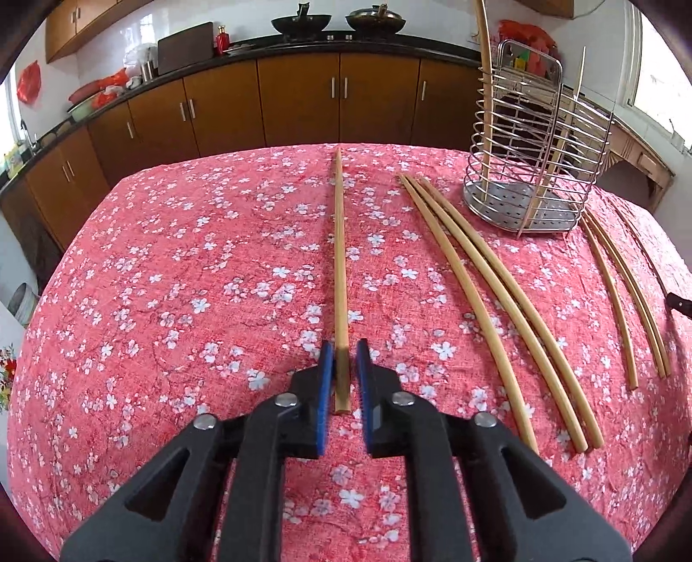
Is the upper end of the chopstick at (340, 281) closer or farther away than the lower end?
farther away
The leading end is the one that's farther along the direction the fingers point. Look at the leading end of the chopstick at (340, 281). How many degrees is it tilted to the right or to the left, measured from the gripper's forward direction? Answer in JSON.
{"direction": "left", "degrees": 2}
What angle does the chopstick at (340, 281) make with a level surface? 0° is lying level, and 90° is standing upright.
0 deg
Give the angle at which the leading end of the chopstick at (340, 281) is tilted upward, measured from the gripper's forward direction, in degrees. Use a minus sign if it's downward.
36
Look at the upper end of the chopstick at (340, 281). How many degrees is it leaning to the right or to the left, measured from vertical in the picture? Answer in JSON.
{"direction": "left", "degrees": 1}
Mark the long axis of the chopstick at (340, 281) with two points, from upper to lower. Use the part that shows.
(338, 148) and (343, 414)
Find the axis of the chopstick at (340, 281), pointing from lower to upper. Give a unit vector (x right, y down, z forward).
(-0.03, -0.78, 0.63)
